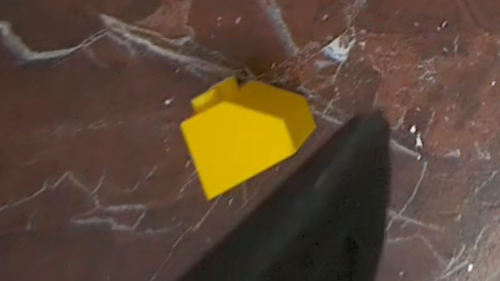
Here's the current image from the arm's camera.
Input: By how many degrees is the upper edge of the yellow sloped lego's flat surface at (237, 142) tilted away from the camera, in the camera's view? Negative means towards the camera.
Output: -17
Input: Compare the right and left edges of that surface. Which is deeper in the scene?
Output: The left edge.
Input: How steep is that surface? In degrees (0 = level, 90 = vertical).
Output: 1°.
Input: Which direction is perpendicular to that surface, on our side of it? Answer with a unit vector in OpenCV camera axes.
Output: x=-0.27, y=0.27, z=-0.92
